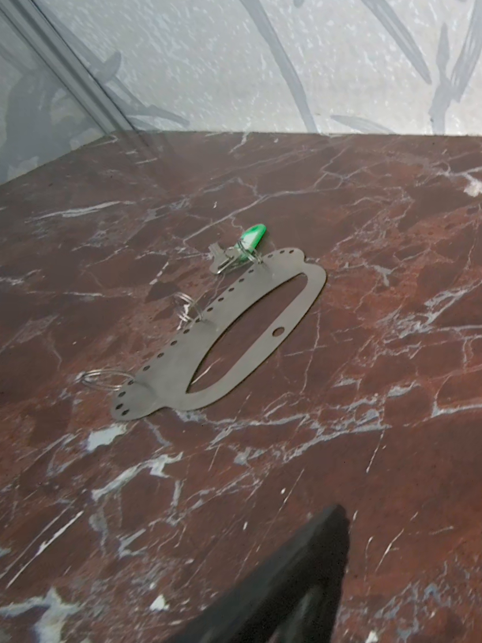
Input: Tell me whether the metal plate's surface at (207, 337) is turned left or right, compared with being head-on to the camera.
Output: Left.
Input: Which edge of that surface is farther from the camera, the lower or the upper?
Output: The upper edge.
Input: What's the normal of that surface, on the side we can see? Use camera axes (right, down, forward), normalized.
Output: x=-0.51, y=-0.67, z=-0.54
